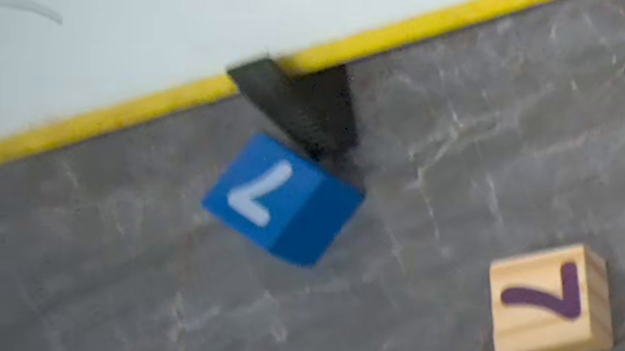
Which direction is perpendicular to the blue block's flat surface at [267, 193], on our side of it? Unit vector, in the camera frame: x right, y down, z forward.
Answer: [-0.62, -0.38, -0.68]
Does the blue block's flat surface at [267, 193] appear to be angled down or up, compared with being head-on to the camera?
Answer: Up
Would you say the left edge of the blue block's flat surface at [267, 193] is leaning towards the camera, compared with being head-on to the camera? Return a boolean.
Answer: False
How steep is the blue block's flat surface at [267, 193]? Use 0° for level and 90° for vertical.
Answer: 2 deg
